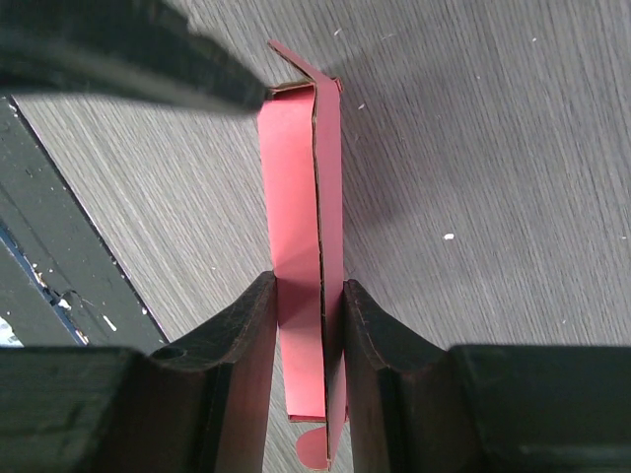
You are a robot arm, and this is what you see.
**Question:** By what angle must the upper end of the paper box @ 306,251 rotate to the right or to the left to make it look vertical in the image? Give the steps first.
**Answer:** Ends: upper 297,41; lower 315,469
Result: Turn it 2 degrees right

